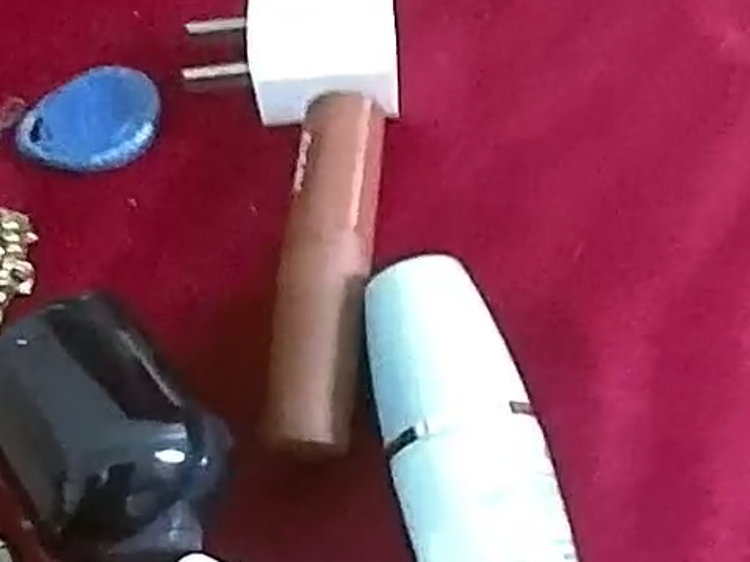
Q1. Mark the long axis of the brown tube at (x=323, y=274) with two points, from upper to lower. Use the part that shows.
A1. (x=349, y=91) and (x=300, y=457)

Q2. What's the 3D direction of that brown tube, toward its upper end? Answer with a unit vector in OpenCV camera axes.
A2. x=0.10, y=-0.91, z=0.41

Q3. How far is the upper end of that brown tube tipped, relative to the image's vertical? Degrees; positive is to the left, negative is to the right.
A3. -8

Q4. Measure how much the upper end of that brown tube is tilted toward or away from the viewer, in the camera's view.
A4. away from the viewer by 25 degrees

